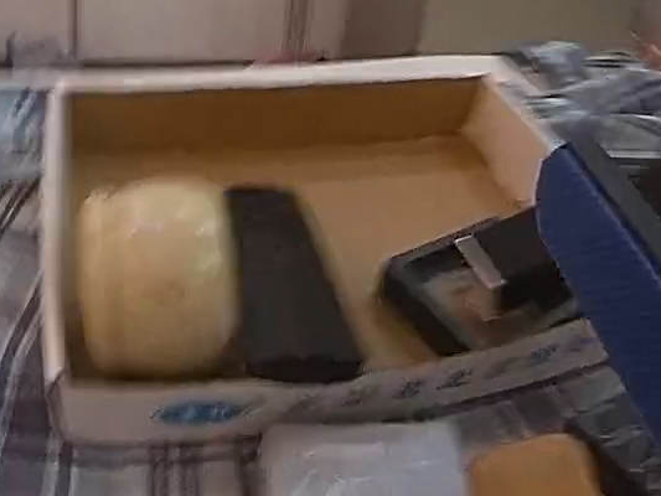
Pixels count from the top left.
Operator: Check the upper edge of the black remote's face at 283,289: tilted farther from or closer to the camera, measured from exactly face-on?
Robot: farther
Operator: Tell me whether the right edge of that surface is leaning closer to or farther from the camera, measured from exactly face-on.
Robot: farther
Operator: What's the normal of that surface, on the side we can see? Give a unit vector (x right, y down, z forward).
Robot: (0.13, -0.89, -0.43)
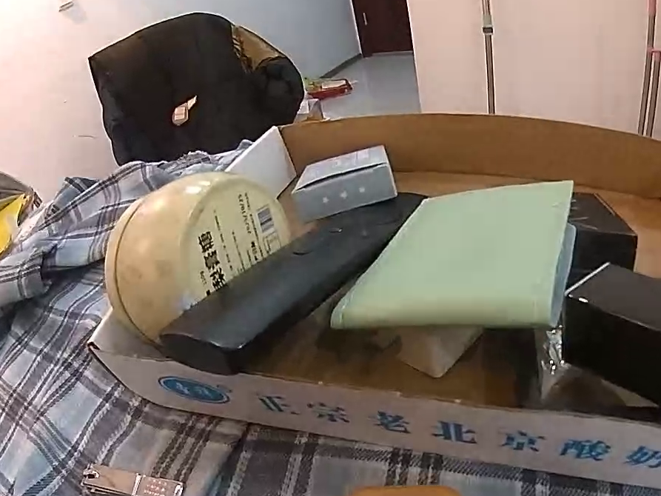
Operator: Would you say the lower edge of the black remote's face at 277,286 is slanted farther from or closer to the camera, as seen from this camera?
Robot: closer
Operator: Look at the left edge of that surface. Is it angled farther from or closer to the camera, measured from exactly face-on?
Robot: farther
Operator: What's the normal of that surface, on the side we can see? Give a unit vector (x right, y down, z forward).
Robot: (-0.09, -0.92, -0.38)
